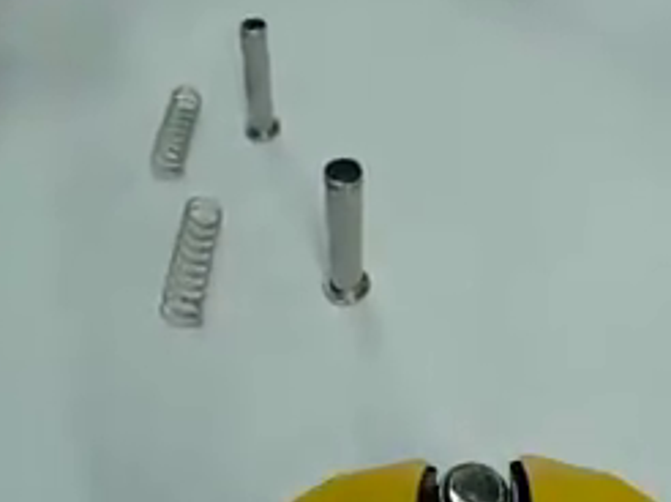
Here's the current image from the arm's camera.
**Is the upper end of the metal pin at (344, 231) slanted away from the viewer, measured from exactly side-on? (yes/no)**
No

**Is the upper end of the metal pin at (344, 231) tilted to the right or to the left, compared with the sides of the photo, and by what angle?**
To the left by 1 degree

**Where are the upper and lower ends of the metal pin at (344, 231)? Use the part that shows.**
(343, 159) and (346, 304)

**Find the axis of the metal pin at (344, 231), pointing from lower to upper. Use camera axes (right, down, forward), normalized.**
[-0.03, -0.64, -0.77]

